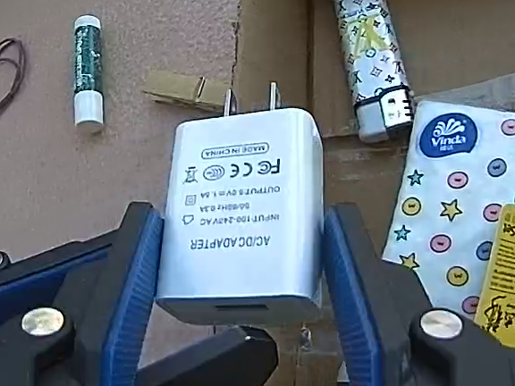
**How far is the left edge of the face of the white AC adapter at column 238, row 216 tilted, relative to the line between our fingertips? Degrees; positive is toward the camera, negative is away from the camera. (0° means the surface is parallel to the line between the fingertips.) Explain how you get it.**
Normal (right, down, forward): (-0.25, -0.34, -0.91)
Line between the fingertips: (1.00, 0.00, 0.04)
Result: -16

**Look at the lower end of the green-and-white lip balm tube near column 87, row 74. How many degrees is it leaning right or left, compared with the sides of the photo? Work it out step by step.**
Ends: lower column 89, row 132; upper column 87, row 15
Result: right by 1 degree

